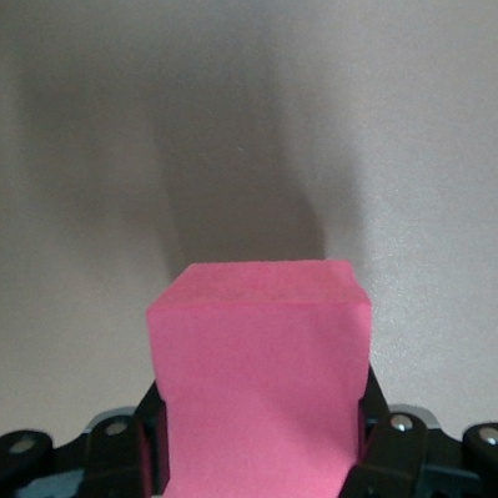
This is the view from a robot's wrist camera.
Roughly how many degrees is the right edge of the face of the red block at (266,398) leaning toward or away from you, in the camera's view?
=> toward me by 4 deg
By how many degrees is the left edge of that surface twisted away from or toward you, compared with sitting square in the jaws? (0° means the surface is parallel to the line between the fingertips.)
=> away from me by 1 deg
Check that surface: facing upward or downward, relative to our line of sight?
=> downward
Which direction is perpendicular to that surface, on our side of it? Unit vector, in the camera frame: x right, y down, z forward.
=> [-0.11, 0.21, -0.97]
